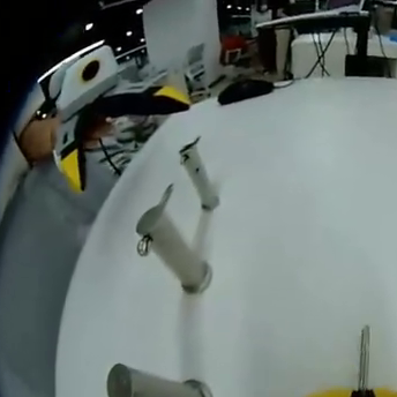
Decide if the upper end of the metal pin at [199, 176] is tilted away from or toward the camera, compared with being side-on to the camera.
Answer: Toward
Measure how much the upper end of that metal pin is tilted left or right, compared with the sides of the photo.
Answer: Left by 25 deg
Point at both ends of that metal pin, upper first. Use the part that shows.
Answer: [185, 144] and [214, 208]
